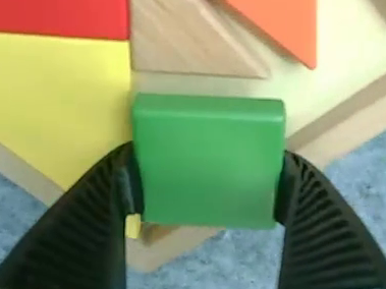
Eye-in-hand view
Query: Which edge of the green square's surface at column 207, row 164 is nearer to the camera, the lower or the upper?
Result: Upper.
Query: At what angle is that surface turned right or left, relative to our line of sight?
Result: Left by 6°.
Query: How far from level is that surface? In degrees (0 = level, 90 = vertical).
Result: 4°.
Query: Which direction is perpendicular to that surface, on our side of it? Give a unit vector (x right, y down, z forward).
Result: (-0.11, 0.58, -0.81)
